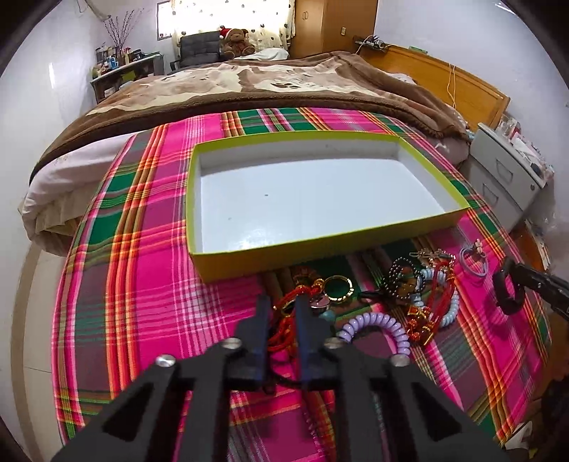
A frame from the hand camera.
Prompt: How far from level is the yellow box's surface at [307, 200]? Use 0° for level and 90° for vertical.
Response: 1 degree

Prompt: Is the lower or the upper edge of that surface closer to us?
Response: Lower

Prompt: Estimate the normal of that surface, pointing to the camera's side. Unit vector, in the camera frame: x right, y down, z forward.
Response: (0.07, -0.64, -0.77)

